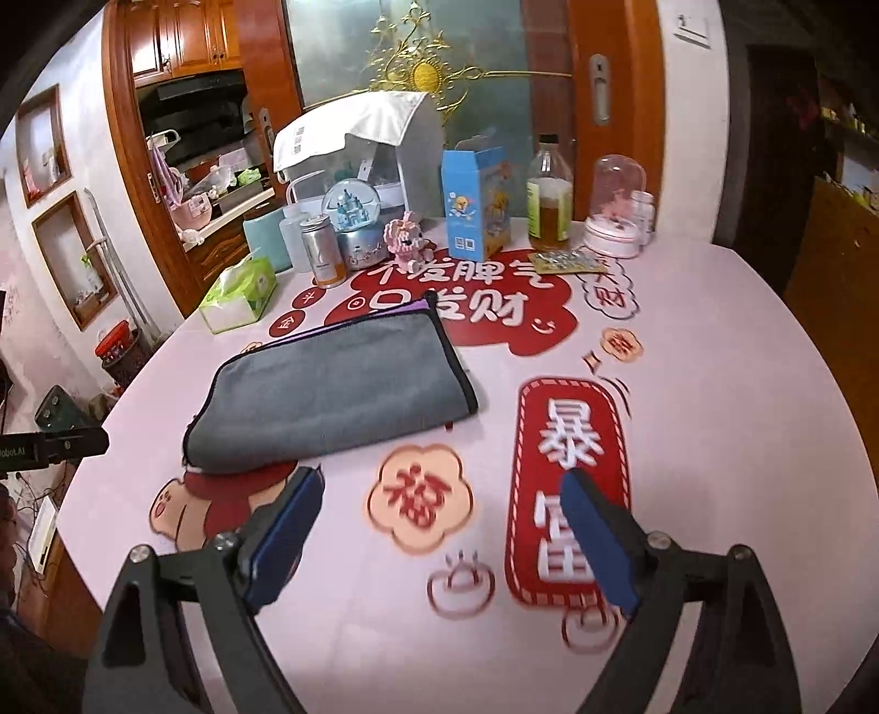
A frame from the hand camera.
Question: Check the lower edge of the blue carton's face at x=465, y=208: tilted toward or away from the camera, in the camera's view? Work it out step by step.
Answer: Normal (right, down, forward): (-0.53, 0.61, -0.59)
Result: away

